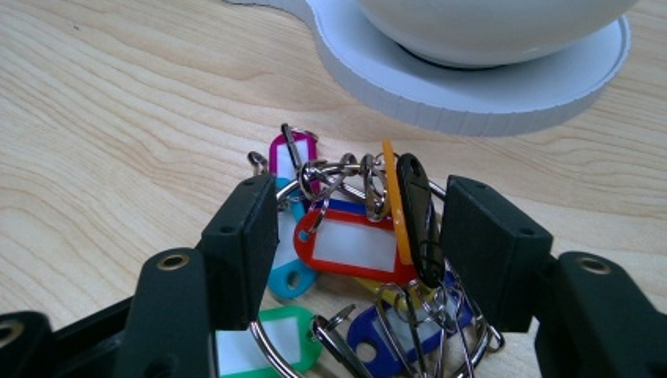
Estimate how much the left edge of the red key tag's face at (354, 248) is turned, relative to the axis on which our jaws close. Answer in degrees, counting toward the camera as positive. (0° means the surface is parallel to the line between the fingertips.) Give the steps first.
Normal (right, down, forward): x=0.01, y=-0.31, z=-0.95
Line between the fingertips: x=1.00, y=0.01, z=0.01
Result: 0
